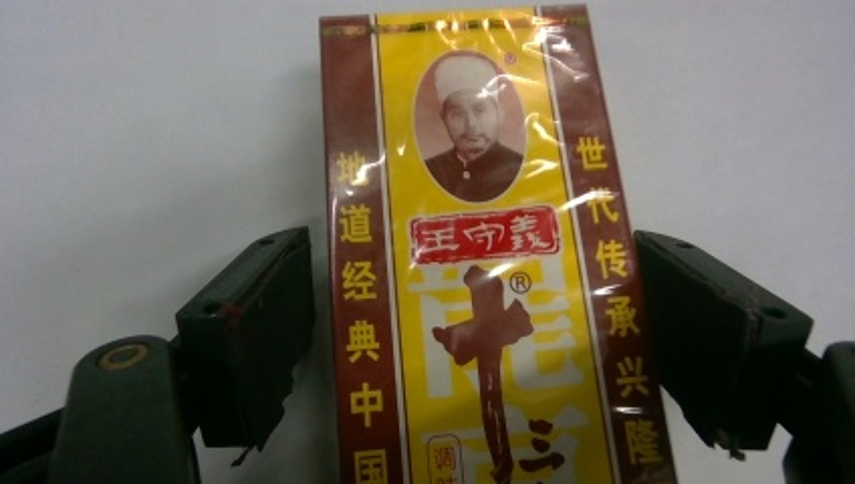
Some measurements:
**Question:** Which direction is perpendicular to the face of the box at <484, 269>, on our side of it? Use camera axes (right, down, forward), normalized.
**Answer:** x=0.03, y=-0.21, z=-0.98

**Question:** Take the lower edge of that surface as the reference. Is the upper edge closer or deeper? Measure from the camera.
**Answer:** deeper

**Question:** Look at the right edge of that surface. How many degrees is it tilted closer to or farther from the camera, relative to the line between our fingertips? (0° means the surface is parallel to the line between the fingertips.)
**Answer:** farther by 2°

